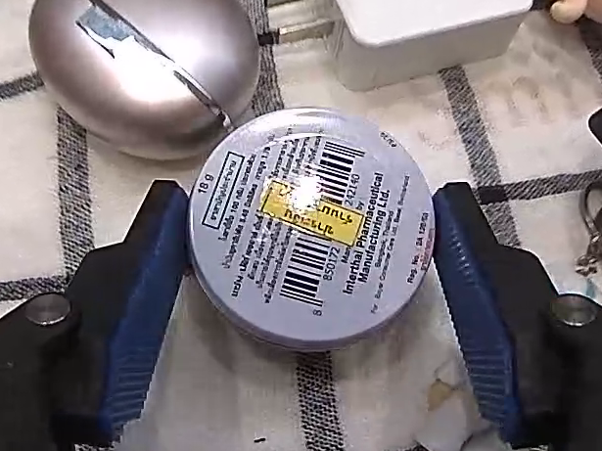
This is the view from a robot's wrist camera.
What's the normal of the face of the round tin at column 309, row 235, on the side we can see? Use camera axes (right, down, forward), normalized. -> (0.08, -0.23, -0.97)
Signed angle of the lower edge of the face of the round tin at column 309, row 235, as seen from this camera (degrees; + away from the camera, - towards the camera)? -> -12
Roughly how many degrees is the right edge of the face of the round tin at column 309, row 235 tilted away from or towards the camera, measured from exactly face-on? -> 6° away from the camera
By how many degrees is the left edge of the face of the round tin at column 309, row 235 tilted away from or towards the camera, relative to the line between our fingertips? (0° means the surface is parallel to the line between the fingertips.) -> 5° towards the camera
